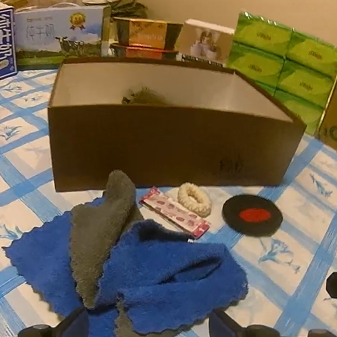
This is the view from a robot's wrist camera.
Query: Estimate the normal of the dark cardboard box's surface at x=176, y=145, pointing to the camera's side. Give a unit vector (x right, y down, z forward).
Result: (0.24, 0.58, -0.78)
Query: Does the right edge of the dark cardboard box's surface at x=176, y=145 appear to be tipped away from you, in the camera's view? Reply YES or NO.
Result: YES
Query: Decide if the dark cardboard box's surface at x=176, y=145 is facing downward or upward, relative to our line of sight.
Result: Down.
